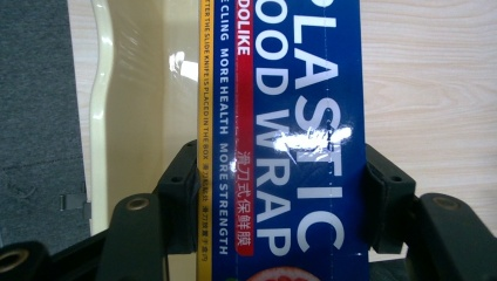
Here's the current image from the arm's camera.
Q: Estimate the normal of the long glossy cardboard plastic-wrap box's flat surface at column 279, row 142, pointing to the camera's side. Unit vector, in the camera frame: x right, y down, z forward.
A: (0.07, -0.11, -0.99)
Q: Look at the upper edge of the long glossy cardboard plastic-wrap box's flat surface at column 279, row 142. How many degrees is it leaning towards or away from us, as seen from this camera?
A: Away by 6°.
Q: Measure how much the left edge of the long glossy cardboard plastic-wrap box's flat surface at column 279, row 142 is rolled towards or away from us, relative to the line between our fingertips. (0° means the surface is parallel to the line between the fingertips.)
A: Towards by 4°.
